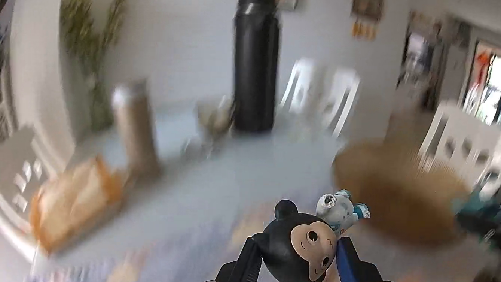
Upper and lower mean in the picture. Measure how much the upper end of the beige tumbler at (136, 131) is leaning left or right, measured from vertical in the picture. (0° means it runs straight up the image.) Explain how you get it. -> Ends: upper (127, 82); lower (149, 179)
Result: left by 13 deg
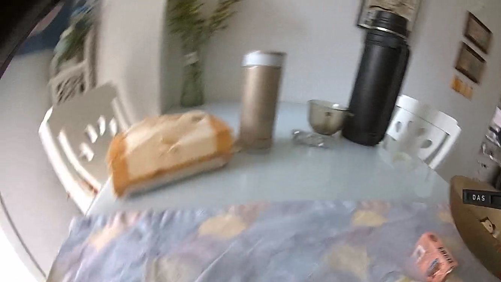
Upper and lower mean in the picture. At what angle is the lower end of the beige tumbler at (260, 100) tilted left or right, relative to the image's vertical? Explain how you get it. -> Ends: lower (255, 150); upper (266, 51)
Result: left by 6 deg
